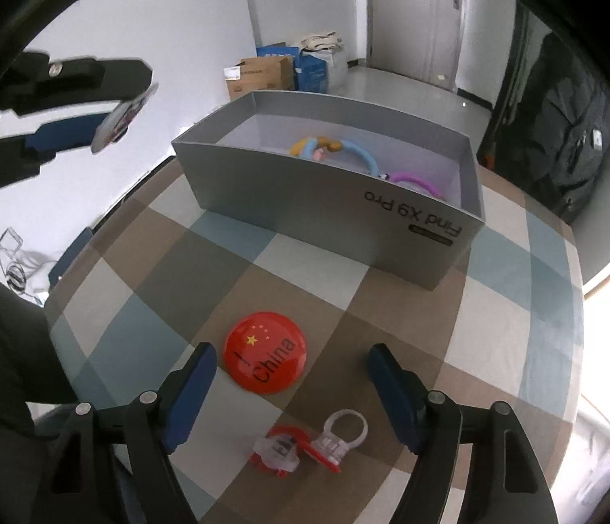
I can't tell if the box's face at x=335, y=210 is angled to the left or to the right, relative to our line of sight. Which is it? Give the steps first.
Normal (right, down, forward): [-0.43, 0.76, -0.50]
Result: to the left

